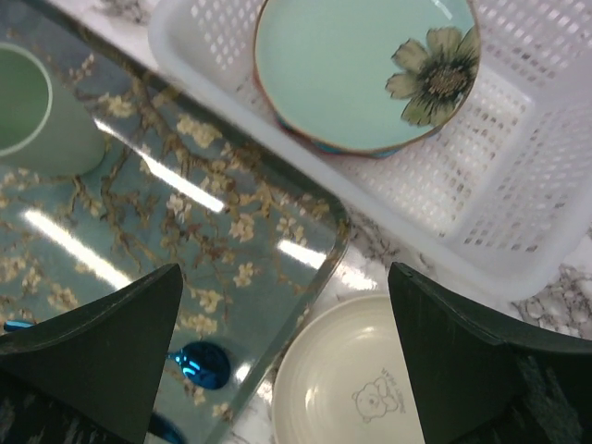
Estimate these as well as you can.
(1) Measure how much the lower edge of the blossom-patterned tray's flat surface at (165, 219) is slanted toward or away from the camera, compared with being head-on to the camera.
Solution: Toward by 7 degrees
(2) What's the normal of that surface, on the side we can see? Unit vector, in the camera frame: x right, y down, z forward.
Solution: x=0.06, y=-0.11, z=-0.99
